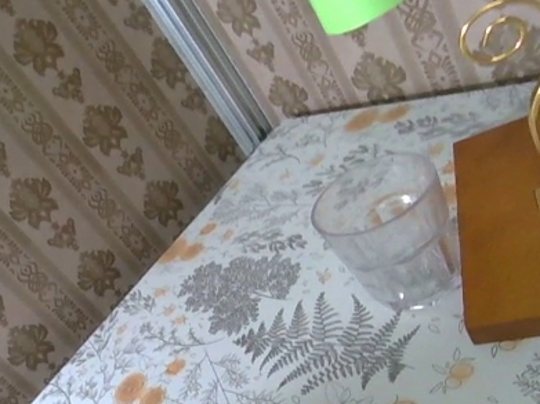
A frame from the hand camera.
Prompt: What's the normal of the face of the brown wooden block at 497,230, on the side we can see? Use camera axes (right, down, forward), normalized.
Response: [-0.49, -0.73, -0.48]

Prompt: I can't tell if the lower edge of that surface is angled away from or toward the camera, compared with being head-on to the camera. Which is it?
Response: toward

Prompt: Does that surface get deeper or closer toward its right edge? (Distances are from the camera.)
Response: closer

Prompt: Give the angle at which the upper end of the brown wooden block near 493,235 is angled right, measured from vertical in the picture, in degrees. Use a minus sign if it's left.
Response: -2

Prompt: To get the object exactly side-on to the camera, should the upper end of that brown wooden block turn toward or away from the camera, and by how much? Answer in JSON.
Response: {"turn": "toward", "degrees": 49}

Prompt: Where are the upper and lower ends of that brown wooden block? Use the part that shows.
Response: 489,124 and 497,343

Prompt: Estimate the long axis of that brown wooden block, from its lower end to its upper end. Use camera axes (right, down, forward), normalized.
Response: [0.19, -0.63, 0.76]

